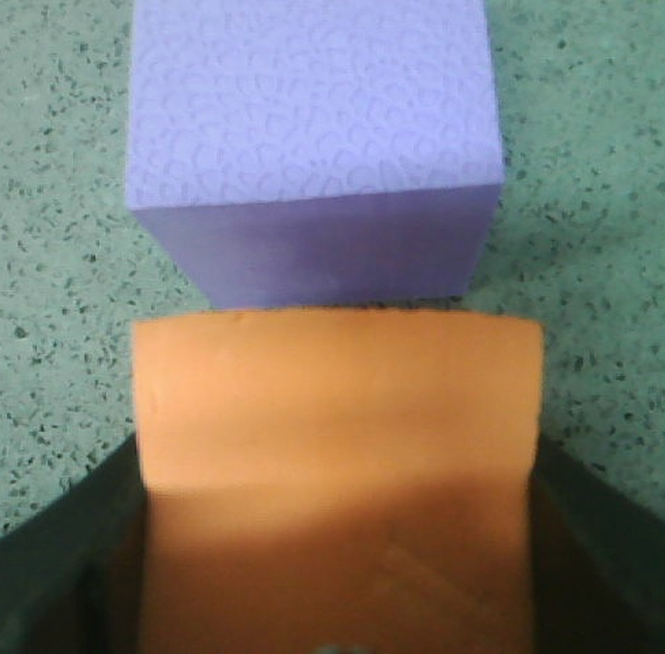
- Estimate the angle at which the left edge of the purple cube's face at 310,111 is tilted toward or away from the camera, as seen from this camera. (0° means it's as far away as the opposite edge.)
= away from the camera by 9°
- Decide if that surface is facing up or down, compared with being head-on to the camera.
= up
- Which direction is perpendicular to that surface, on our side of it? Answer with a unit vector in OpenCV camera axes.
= (-0.10, -0.25, -0.96)
